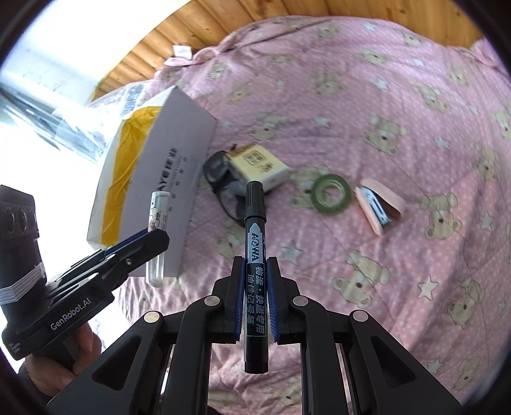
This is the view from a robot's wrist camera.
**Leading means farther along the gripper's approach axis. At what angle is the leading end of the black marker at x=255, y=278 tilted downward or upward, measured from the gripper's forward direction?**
40 degrees upward

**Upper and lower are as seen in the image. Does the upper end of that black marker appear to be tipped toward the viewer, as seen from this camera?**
No

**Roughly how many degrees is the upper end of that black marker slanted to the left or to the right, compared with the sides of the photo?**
1 degree to the left

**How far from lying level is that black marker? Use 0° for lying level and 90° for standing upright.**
17 degrees

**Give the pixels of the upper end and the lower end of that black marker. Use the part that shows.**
x=254, y=181 and x=256, y=373

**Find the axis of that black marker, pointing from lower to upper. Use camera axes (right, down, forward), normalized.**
(-0.01, -0.81, 0.58)

